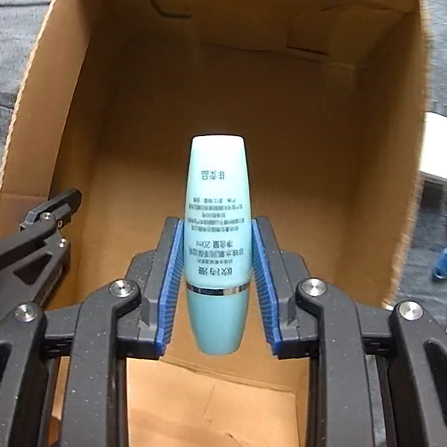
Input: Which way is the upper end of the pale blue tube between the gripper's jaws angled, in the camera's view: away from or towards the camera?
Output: towards
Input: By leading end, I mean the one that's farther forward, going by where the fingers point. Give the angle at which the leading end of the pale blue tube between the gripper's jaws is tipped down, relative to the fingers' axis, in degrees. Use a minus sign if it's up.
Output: -71
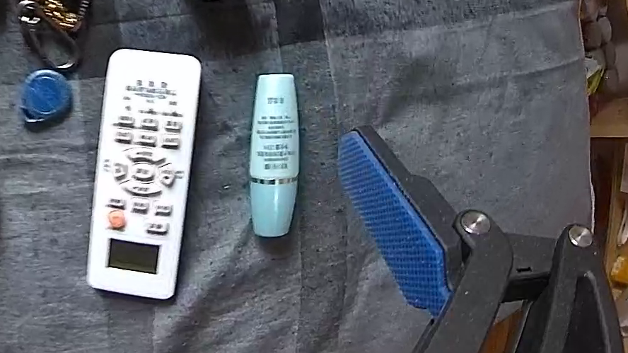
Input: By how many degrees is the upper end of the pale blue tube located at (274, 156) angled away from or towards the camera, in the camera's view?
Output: towards by 6°
